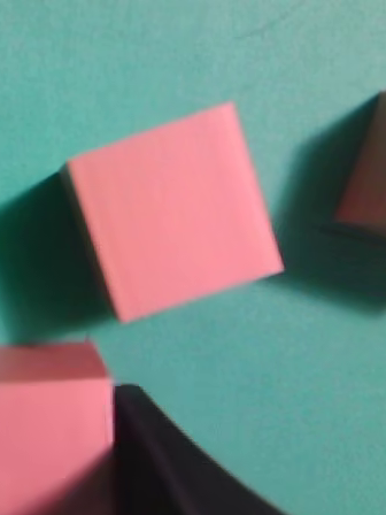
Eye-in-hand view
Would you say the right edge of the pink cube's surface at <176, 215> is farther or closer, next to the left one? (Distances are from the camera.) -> farther
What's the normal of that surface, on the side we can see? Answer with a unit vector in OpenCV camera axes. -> x=0.26, y=0.12, z=-0.96
